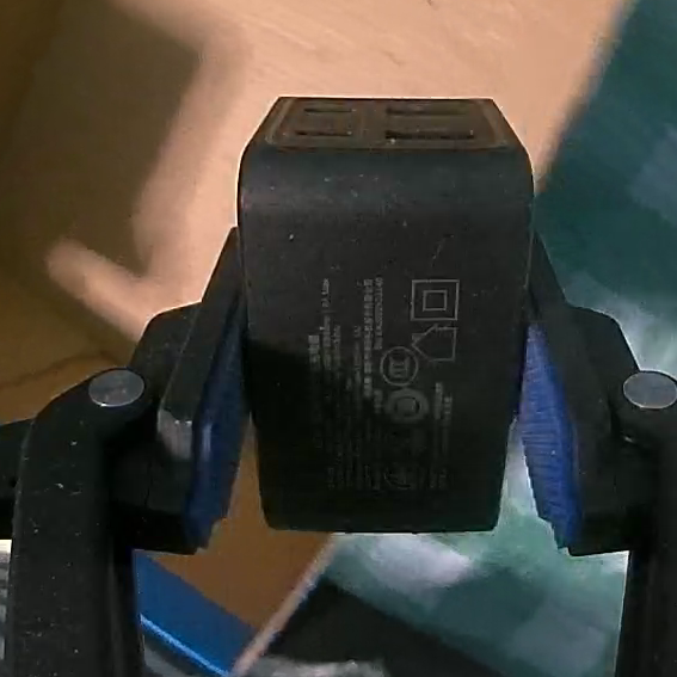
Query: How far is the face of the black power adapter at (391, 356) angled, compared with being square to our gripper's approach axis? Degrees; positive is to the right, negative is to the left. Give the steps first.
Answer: Normal (right, down, forward): [-0.01, 0.45, -0.89]
Fingers: [0.05, -0.59, 0.81]
Result: 2
